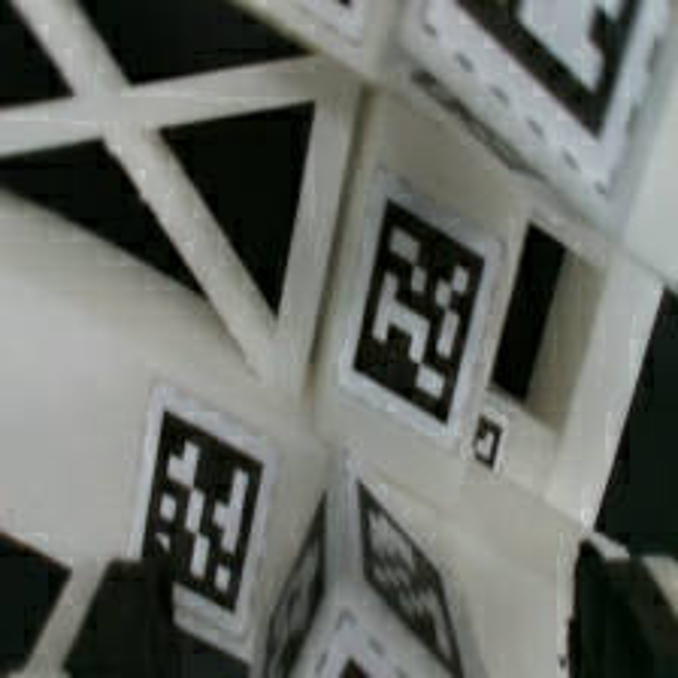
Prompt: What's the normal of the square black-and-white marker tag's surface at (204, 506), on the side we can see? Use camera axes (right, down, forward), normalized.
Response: [0.04, 0.25, -0.97]

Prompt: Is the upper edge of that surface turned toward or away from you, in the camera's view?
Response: Toward

